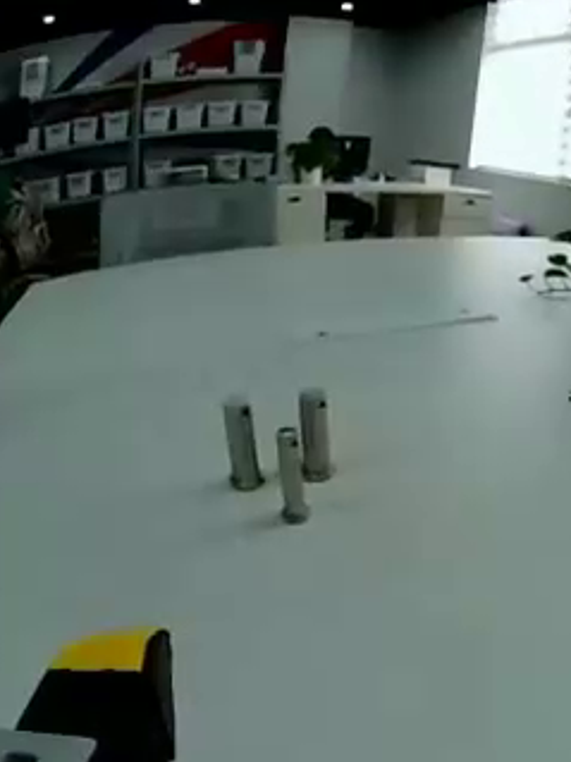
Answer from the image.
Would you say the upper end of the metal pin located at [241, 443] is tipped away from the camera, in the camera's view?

no

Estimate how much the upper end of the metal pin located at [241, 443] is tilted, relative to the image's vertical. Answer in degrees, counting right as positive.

-8

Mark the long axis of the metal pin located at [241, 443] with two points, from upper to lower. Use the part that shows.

[235, 395] and [247, 490]

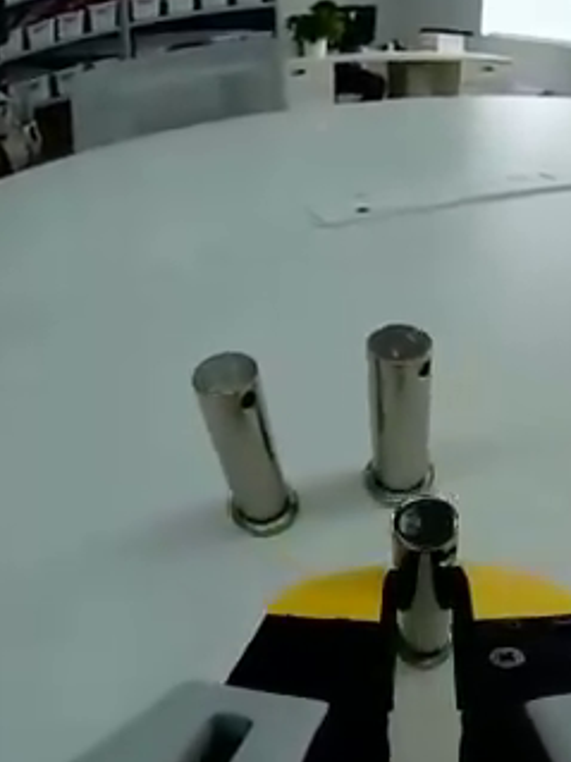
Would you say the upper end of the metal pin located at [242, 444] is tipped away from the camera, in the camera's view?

no

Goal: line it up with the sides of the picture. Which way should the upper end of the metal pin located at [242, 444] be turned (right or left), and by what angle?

turn it 16 deg right

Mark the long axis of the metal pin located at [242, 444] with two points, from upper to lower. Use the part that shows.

[218, 354] and [271, 534]

